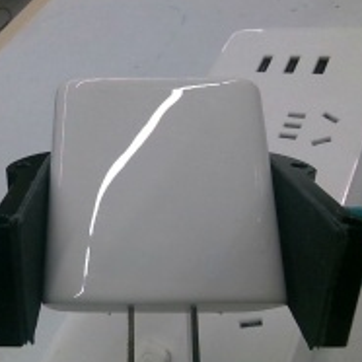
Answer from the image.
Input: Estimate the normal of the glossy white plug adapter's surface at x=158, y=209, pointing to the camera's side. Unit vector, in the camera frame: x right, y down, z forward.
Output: [0.10, -0.30, -0.95]
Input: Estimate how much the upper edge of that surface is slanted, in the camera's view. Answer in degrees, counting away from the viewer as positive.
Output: 14
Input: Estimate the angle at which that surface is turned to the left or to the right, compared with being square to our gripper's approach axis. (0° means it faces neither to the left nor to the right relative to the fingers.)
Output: left by 3 deg
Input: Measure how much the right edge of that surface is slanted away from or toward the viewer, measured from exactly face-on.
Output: away by 3 deg
